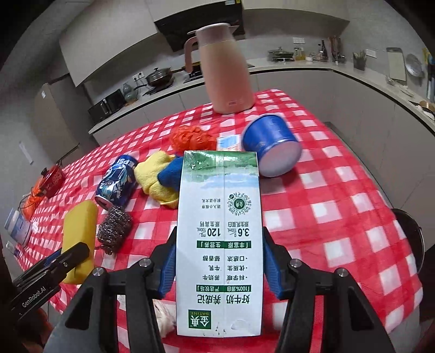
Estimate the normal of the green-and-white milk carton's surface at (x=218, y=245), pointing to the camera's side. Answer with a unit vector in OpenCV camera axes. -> (-0.01, -0.45, -0.89)
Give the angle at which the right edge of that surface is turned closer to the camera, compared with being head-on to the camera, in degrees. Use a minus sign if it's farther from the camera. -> 0
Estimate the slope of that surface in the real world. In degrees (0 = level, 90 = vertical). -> 24 degrees
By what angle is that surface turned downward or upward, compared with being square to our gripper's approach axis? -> Up by 38 degrees
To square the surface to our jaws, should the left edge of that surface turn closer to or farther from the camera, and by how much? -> Turn it closer to the camera by 1 degree
